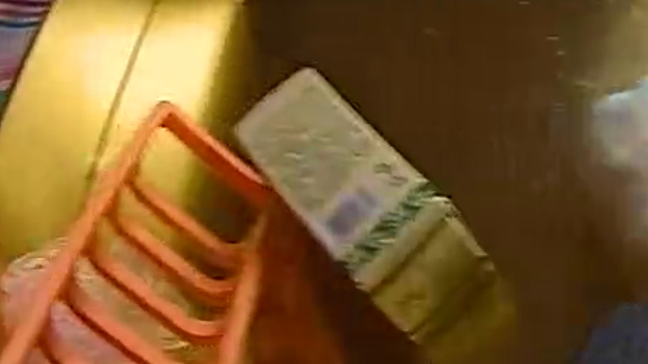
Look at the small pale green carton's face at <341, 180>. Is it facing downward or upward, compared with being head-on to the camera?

up

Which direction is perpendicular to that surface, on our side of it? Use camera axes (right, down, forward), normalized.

[-0.44, -0.56, -0.71]

